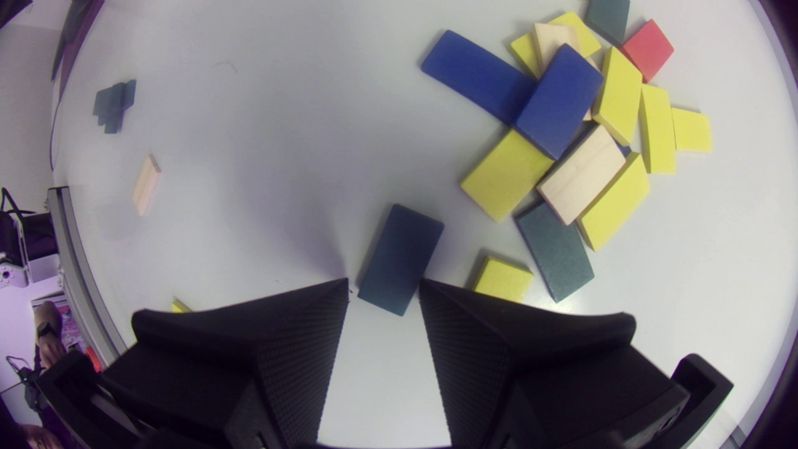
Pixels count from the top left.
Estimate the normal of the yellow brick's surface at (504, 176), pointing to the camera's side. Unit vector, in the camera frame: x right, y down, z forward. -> [-0.17, 0.18, -0.97]
